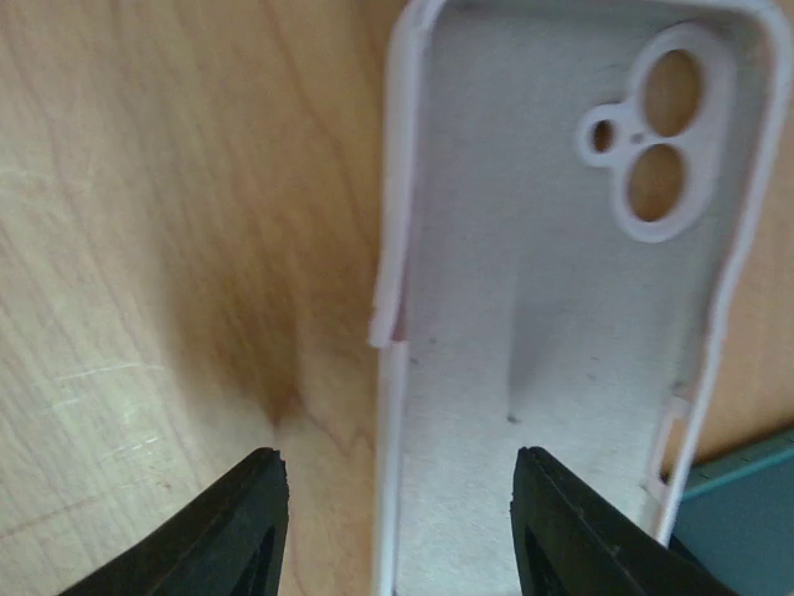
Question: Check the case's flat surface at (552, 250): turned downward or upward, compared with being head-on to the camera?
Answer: down

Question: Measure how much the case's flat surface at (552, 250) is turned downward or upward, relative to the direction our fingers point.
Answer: up by 3 degrees

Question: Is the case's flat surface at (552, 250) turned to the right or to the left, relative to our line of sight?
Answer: right

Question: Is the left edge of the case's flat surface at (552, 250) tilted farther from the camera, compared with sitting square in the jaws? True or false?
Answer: false

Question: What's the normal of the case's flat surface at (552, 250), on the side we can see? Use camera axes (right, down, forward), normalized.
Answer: (0.26, 0.35, -0.90)

